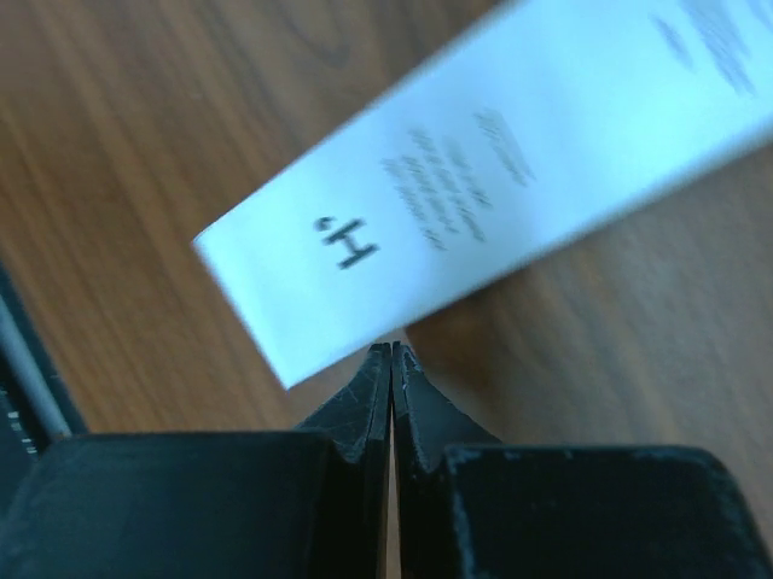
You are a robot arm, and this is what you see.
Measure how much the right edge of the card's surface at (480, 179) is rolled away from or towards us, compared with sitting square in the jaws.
14 degrees towards us
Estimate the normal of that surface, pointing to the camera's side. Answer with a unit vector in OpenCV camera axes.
(-0.26, 0.19, -0.95)
